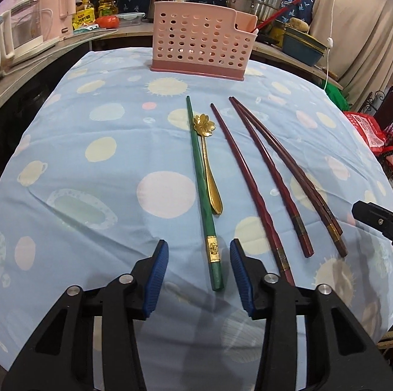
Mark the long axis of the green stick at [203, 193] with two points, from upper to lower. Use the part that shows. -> [187, 96] and [218, 290]
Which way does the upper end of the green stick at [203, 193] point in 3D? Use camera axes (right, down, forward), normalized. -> x=-0.12, y=-0.85, z=0.51
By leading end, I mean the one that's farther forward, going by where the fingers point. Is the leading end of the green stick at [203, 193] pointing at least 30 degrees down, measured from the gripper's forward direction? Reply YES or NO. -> NO
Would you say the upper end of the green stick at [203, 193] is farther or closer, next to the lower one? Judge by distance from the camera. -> Farther.
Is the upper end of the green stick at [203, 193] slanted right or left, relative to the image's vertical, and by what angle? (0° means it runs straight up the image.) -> 9 degrees left.
